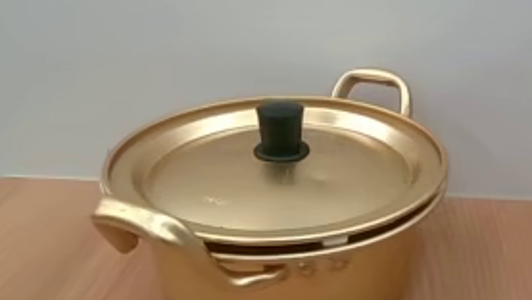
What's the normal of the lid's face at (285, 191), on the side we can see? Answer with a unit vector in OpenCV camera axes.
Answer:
(-0.05, -0.92, -0.39)
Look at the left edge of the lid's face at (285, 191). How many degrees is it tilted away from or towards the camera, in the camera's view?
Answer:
away from the camera by 5°
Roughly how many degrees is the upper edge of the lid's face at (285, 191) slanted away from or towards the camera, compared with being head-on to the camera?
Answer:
away from the camera by 64°
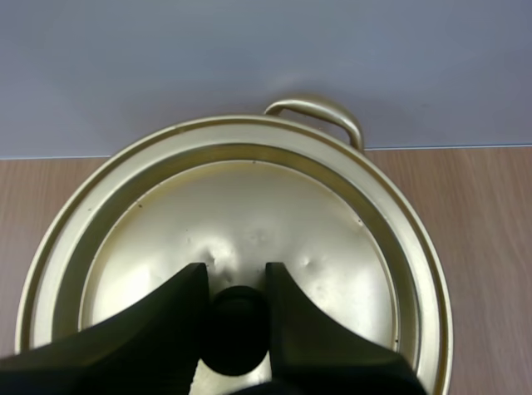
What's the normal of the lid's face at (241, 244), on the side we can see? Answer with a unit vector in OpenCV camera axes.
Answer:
(-0.04, -0.18, -0.98)
